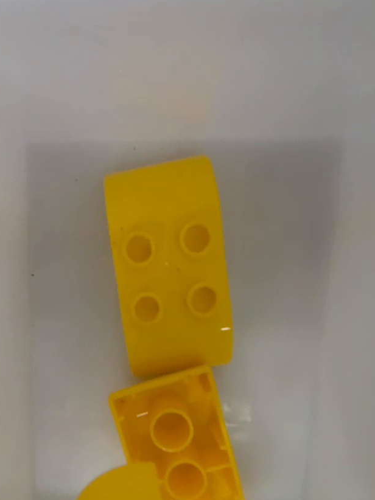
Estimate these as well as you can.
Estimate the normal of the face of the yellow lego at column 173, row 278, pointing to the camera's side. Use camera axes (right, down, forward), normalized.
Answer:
x=0.08, y=-0.06, z=-1.00
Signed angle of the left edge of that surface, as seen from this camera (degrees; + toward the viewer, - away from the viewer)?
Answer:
3
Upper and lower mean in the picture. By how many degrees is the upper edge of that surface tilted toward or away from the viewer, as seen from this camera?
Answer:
0 degrees
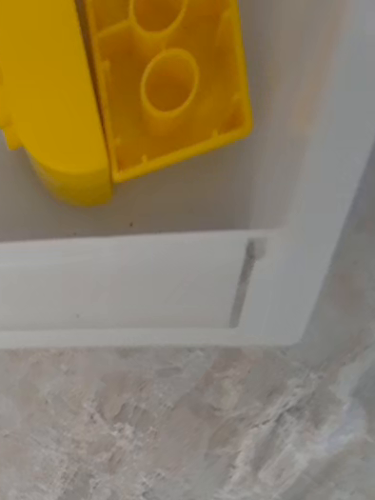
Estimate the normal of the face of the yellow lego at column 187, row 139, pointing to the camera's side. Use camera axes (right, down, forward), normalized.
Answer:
x=0.00, y=-0.26, z=-0.96
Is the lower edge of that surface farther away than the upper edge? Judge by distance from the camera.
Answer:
No
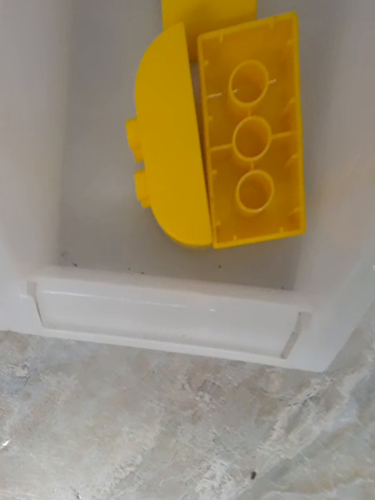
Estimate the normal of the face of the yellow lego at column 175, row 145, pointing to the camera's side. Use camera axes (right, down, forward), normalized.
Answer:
x=-0.04, y=-0.07, z=-1.00
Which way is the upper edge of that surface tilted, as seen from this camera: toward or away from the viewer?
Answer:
Away
